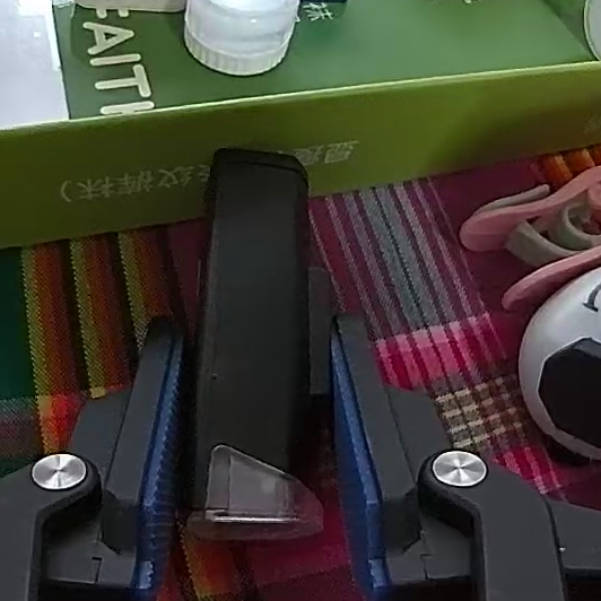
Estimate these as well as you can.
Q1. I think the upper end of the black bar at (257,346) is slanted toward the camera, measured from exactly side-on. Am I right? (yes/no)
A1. No.

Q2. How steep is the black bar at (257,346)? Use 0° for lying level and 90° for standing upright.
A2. 2°.

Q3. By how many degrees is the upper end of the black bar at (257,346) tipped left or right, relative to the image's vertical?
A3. 0°.

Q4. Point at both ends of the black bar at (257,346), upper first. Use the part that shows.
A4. (256,150) and (257,540)

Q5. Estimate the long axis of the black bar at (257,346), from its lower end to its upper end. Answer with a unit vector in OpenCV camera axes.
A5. x=-0.04, y=-0.88, z=0.47

